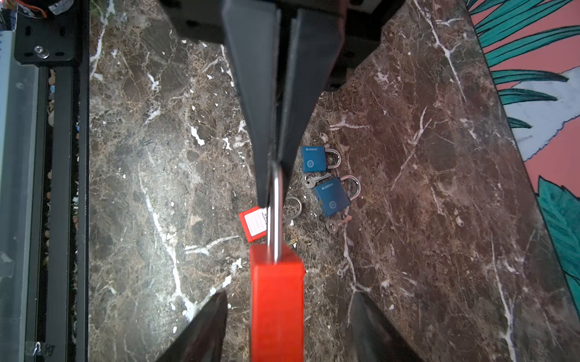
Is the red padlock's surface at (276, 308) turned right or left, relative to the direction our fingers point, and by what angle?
Right by 11 degrees.
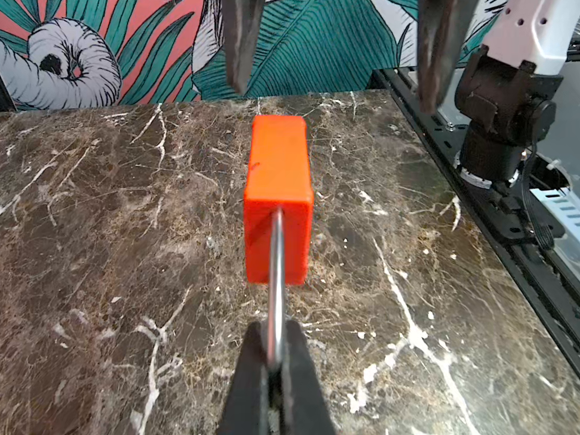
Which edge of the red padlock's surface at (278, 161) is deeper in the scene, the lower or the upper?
Upper.
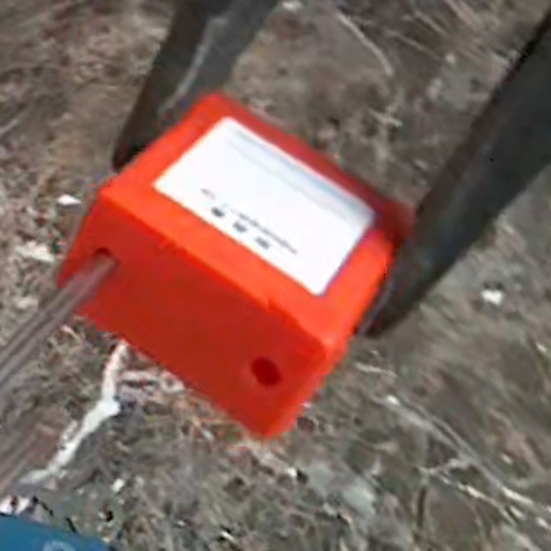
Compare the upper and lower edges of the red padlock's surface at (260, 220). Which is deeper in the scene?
Upper.
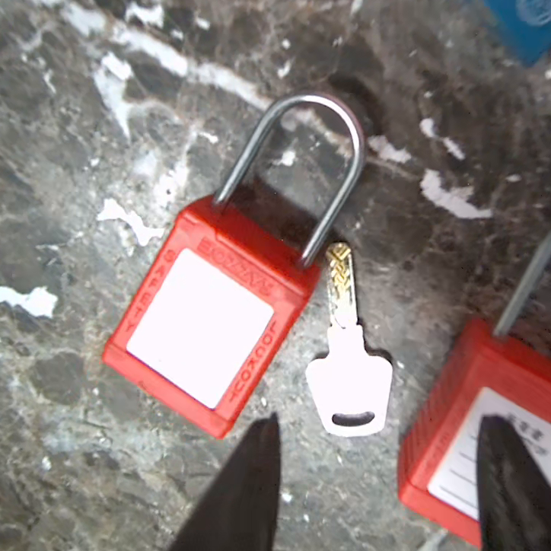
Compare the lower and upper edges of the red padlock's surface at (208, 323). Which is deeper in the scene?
Lower.
